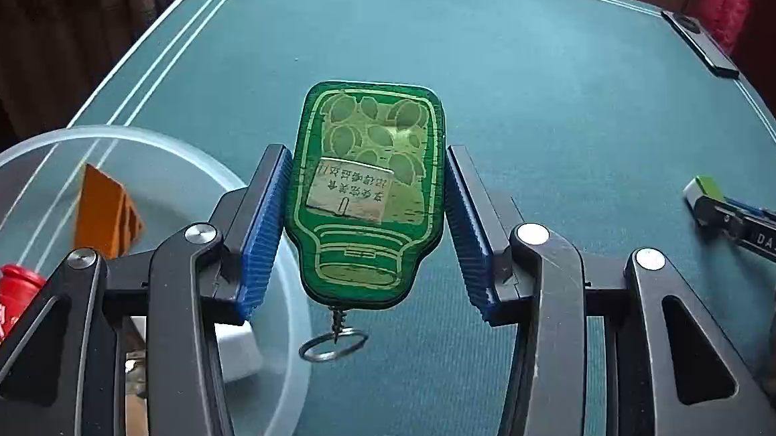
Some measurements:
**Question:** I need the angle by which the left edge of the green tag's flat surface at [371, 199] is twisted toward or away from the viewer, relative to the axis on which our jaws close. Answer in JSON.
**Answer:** {"direction": "away", "degrees": 2}

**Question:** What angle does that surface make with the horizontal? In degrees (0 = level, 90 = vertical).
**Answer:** 21 degrees.

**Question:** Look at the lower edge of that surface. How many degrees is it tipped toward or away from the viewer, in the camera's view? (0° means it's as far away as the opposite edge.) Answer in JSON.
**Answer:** {"direction": "toward", "degrees": 14}

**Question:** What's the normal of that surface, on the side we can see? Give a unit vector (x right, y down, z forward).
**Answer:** [0.04, -0.20, -0.98]

